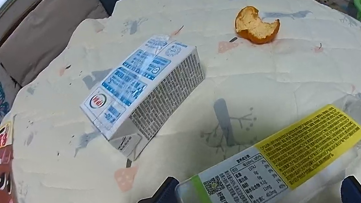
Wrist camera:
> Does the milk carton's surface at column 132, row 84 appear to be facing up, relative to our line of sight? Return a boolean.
true
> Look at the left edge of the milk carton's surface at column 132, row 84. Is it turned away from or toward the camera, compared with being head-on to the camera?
away from the camera
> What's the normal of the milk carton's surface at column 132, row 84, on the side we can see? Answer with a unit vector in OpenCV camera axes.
[-0.28, -0.60, -0.75]
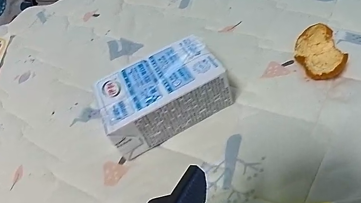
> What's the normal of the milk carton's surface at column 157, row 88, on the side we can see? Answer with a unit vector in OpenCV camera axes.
[-0.24, -0.63, -0.74]
